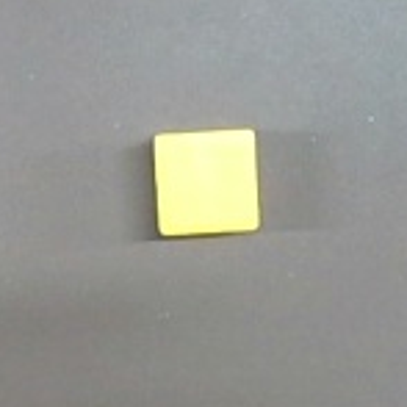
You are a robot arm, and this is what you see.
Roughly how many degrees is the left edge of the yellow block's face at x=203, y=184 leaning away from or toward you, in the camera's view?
1 deg away.

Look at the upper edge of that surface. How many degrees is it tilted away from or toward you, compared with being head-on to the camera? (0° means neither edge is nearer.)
7 deg toward.

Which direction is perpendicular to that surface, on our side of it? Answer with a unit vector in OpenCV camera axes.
(-0.02, 0.13, -0.99)

